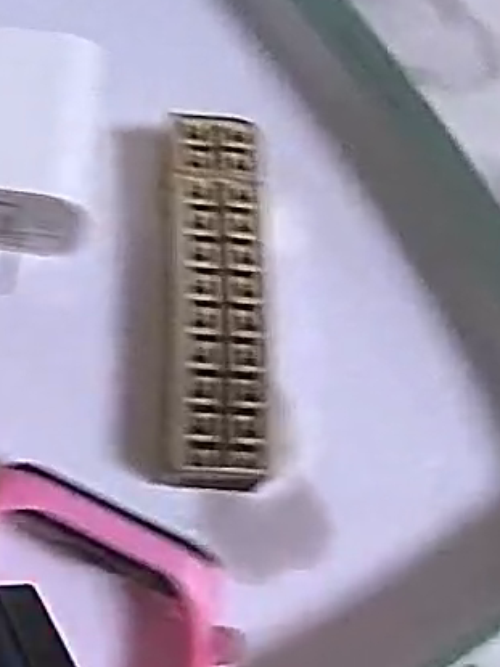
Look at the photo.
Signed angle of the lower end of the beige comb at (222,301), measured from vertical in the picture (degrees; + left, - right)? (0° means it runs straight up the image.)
-3
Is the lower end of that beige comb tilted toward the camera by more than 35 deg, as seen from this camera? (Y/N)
N
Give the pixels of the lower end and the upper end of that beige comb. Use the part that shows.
(228,491) and (204,112)
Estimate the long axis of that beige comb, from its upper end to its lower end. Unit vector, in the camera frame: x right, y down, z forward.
x=0.06, y=0.94, z=-0.35
